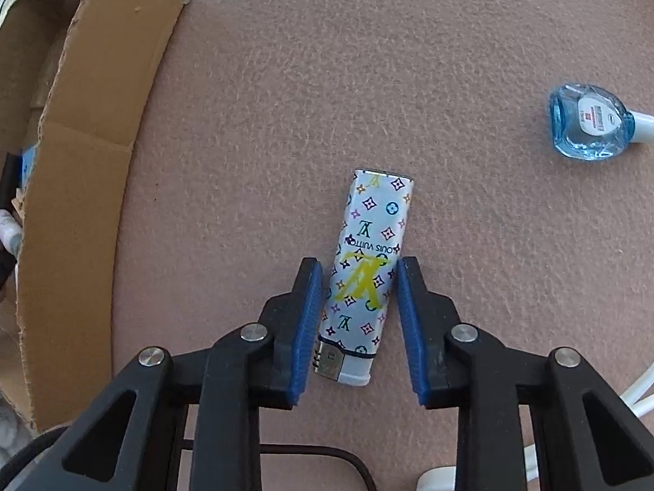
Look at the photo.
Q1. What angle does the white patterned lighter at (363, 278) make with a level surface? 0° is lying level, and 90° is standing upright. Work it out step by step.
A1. Ends: lower (334, 381); upper (390, 173)
Axis, upper to lower (right, down, forward): [-0.26, 0.97, 0.04]
Up: [-0.23, 0.03, -0.97]
Result: 3°

